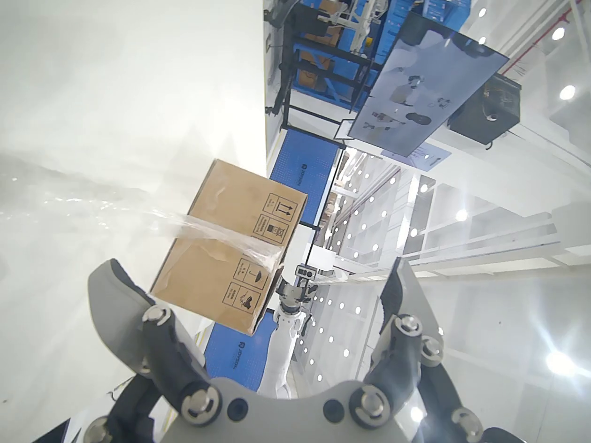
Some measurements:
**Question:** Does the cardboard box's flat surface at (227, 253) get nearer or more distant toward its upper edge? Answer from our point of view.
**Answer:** More distant

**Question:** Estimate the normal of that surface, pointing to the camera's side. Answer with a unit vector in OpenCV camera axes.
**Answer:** x=0.13, y=-0.27, z=-0.95

